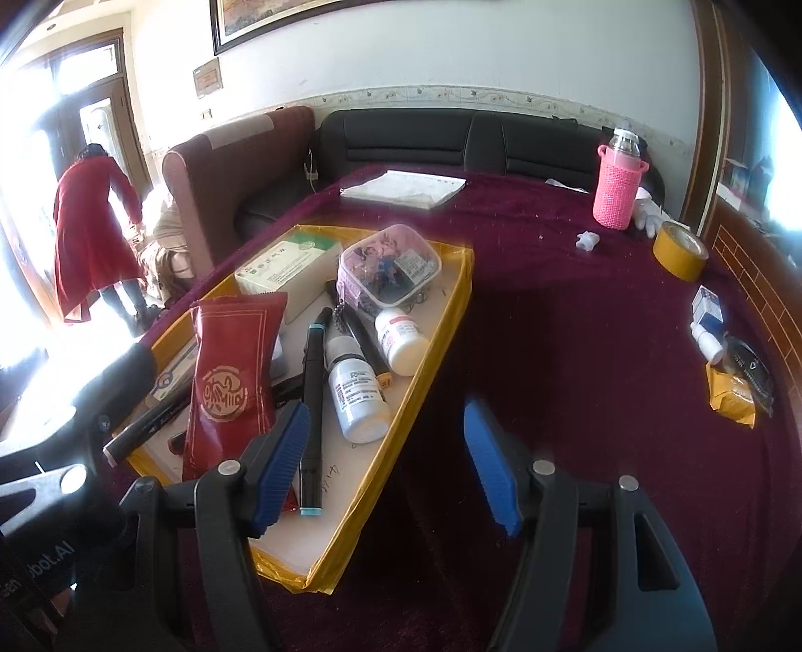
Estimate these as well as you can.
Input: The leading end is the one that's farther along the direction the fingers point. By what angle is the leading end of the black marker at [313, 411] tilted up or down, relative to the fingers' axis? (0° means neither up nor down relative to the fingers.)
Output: up by 37°
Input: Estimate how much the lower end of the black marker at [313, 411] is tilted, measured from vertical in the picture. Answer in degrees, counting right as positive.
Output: -2
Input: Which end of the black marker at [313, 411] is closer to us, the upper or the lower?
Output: the lower end
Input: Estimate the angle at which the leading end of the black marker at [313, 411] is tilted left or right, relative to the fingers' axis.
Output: left by 6°
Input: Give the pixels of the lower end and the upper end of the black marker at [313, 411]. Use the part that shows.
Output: [313, 515] and [319, 306]
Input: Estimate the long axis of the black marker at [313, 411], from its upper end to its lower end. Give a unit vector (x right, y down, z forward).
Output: (0.11, 0.77, -0.62)
